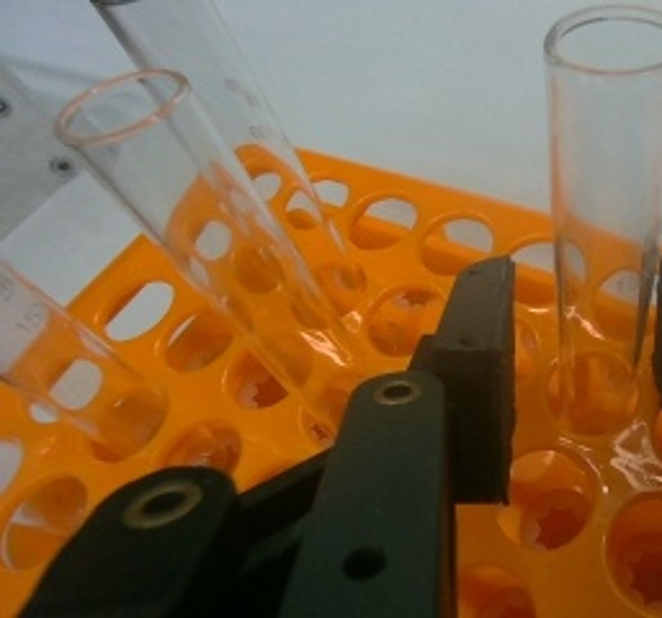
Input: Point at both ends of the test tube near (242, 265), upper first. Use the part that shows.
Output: (100, 84) and (355, 411)
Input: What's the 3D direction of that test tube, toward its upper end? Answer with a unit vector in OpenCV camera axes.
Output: [-0.34, -0.57, -0.75]
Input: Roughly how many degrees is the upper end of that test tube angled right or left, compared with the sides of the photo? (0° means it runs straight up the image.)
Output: Left by 38 degrees
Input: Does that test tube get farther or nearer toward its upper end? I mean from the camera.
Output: Nearer
